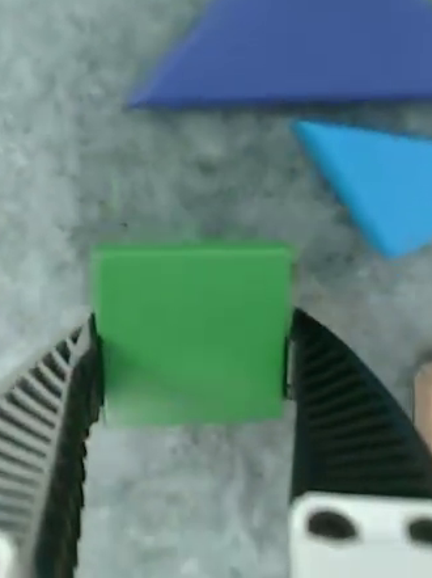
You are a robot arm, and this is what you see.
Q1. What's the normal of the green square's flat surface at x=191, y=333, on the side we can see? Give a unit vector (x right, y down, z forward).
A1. (0.08, 0.27, -0.96)

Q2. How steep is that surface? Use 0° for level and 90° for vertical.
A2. 8 degrees

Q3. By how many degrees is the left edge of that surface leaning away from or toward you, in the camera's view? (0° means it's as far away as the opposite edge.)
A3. 2 degrees toward

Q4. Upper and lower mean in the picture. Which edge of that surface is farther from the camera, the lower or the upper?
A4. Lower

